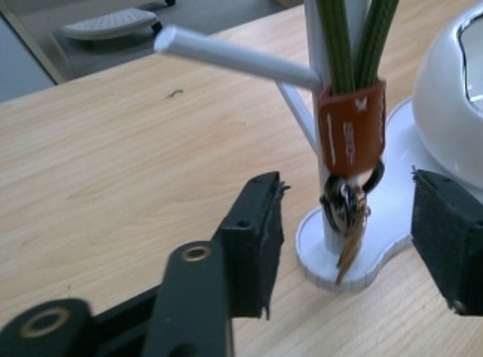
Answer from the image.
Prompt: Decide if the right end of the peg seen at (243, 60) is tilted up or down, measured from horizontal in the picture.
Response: down

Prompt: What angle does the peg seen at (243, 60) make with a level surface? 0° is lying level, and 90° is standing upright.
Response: 34°

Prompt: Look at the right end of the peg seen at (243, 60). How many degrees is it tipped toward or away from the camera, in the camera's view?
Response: 36° away

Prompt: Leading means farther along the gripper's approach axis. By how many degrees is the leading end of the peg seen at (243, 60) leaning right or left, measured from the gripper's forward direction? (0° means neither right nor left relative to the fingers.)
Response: 43° right

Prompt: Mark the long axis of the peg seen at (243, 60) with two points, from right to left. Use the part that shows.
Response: (321, 80) and (154, 36)

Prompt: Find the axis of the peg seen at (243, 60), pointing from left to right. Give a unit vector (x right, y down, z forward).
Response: (0.82, -0.05, 0.57)

